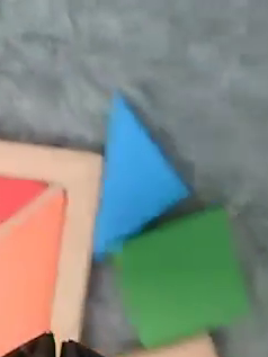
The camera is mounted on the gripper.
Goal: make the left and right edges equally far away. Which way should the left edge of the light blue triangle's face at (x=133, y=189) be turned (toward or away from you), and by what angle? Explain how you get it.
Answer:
Normal (right, down, forward): x=0.09, y=0.08, z=-0.99
Result: Turn it 5 degrees away from me.
